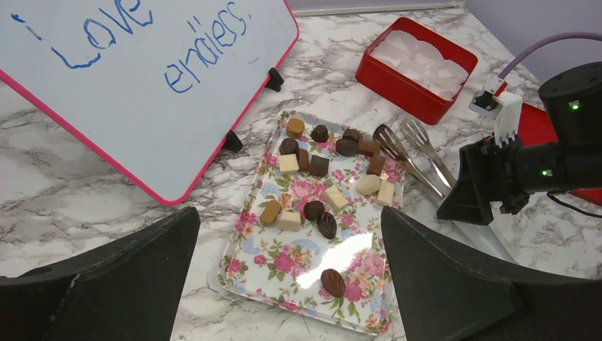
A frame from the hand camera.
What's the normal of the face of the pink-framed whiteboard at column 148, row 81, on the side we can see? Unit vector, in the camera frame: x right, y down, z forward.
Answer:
x=0.79, y=-0.04, z=-0.62
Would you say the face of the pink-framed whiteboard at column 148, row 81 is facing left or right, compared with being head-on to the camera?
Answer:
Right
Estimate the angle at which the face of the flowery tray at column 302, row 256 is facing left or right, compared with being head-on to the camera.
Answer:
Right by 10 deg
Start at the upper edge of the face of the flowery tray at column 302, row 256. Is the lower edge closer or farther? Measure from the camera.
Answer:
Closer
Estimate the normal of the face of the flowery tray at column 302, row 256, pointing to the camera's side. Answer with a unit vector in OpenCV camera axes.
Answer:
x=0.17, y=-0.52, z=-0.84
